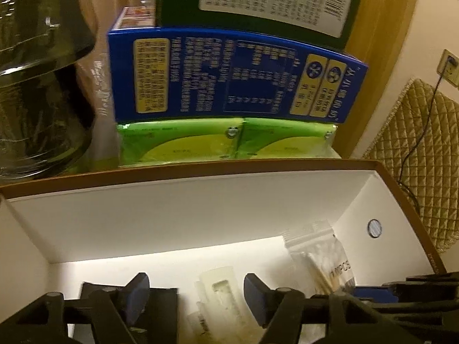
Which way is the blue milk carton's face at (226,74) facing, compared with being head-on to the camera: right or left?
Right
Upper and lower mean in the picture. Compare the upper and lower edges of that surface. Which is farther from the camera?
Lower
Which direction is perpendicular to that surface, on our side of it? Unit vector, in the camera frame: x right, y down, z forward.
(0.28, 0.69, -0.67)
